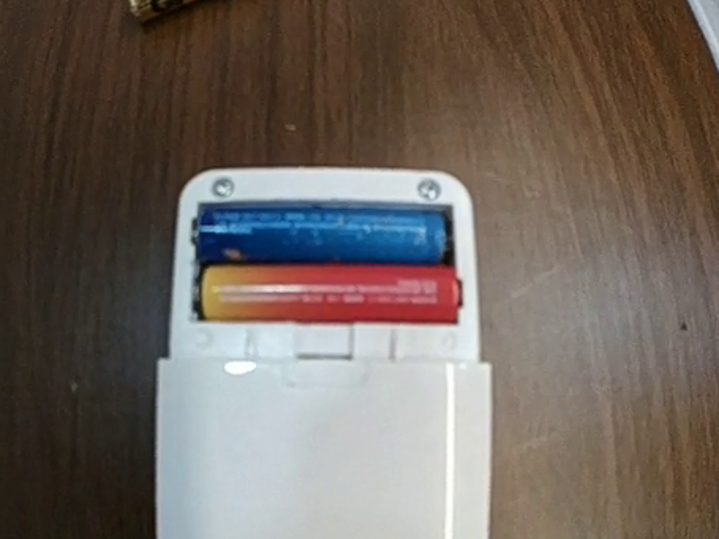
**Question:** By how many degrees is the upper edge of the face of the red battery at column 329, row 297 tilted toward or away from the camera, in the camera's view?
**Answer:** 18 deg away

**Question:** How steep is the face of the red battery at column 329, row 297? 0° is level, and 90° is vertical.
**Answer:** 6 deg

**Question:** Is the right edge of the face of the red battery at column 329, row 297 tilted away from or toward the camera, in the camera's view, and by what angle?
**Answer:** 1 deg away

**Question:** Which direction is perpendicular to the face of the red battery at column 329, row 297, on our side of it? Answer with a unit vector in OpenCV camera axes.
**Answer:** [0.07, -0.36, -0.93]

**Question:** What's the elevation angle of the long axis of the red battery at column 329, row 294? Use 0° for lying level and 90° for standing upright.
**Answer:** 0 deg

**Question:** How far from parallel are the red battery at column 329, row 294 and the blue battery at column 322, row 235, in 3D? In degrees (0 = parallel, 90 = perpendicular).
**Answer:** 1 deg

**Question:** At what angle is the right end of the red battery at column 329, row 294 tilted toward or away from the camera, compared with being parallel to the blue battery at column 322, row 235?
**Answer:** 0 deg

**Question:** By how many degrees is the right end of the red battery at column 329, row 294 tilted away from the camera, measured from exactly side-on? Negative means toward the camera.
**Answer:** 1

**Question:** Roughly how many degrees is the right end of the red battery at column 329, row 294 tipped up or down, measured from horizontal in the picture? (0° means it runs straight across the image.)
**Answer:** 0 deg

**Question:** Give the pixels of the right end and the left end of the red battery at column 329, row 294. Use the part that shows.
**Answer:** column 458, row 296 and column 199, row 296

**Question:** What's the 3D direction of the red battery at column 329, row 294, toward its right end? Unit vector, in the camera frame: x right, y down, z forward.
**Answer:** [1.00, 0.00, 0.07]

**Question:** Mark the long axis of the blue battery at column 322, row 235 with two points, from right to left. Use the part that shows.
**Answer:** column 448, row 239 and column 196, row 236

